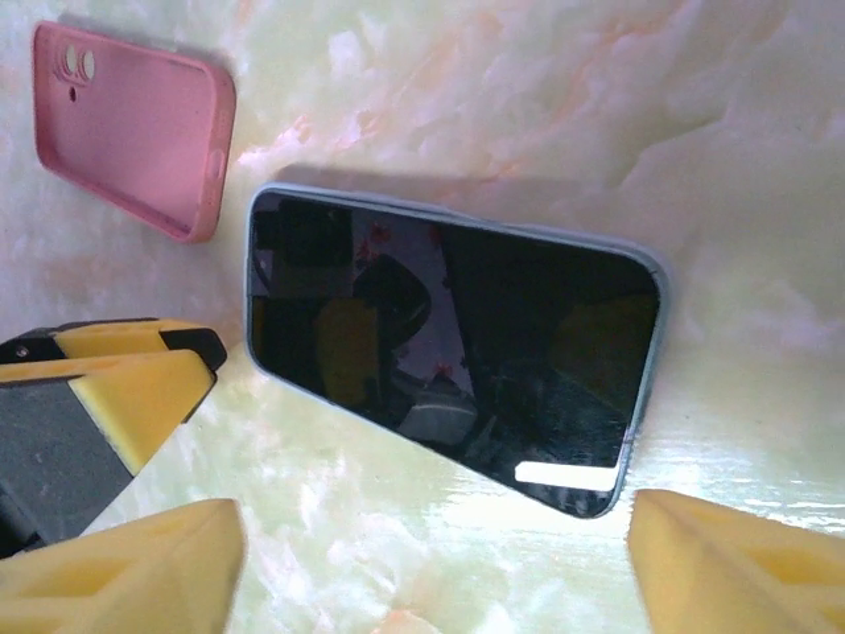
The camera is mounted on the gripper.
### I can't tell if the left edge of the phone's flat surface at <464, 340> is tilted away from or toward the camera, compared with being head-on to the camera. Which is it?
Away from the camera

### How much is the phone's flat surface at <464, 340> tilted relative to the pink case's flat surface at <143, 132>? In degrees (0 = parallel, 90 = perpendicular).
2°

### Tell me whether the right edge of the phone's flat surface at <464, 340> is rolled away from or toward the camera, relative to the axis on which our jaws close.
Toward the camera

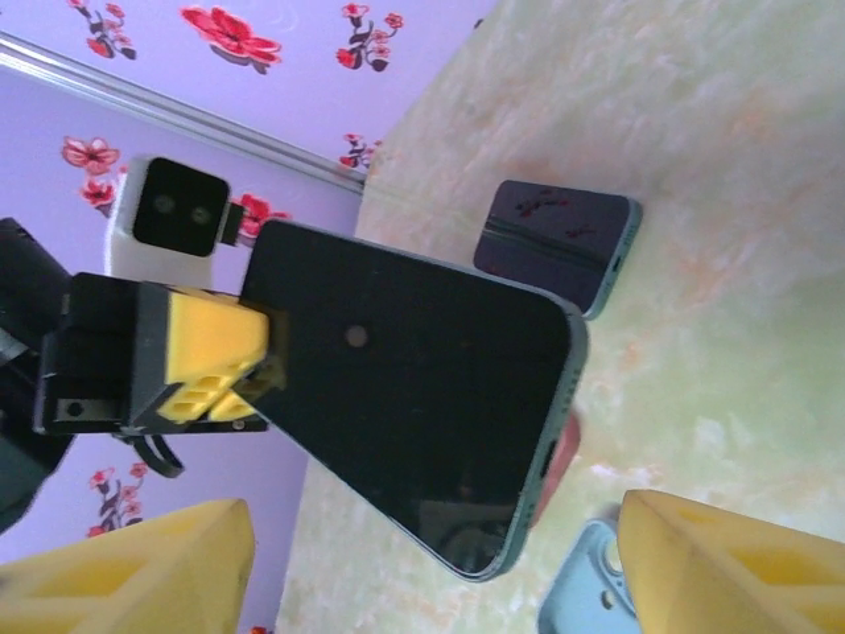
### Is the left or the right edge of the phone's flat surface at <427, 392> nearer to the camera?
The right edge

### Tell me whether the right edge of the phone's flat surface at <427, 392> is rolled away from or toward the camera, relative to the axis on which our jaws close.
Toward the camera

